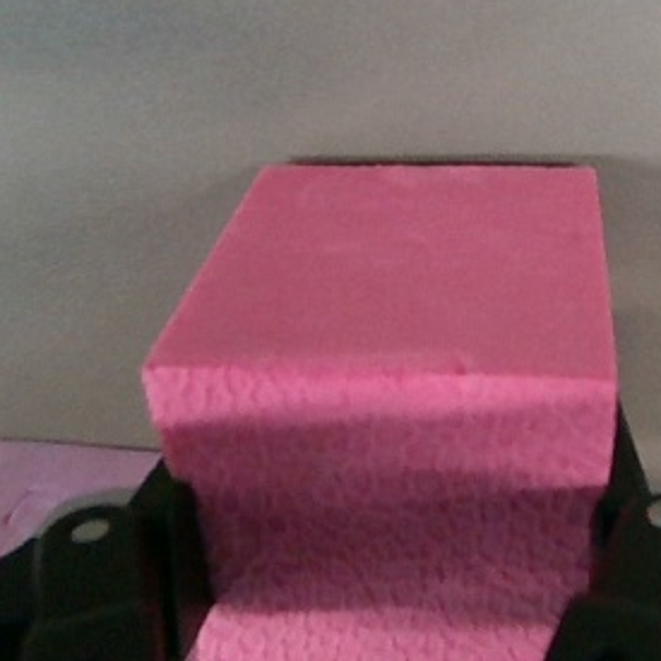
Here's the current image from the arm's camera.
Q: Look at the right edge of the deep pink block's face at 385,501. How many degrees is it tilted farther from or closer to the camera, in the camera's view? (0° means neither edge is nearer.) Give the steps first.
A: Normal (right, down, forward): x=-0.17, y=0.59, z=-0.79
Result: Closer to the camera by 9°.
